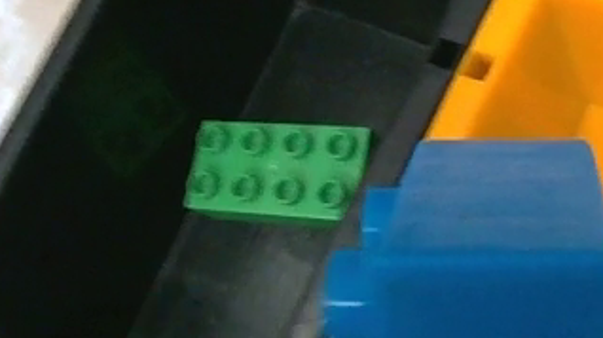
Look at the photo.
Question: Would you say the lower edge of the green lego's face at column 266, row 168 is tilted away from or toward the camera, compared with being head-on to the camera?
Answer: toward

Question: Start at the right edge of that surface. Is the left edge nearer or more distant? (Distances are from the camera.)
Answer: more distant

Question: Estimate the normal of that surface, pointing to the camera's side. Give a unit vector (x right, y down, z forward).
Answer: x=-0.47, y=-0.26, z=-0.85

